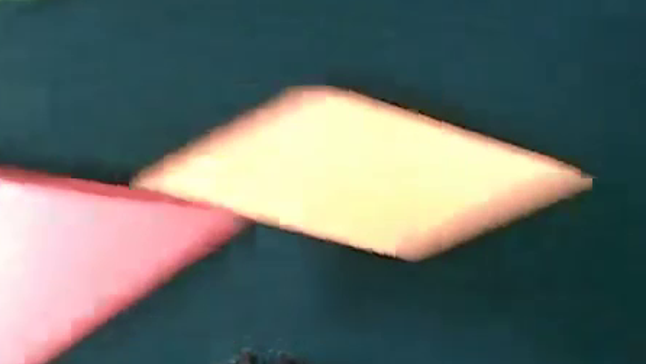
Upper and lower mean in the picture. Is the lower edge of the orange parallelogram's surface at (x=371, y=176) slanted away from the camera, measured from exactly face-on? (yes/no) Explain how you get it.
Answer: Normal (right, down, forward): (0.01, 0.21, -0.98)
Result: Yes.
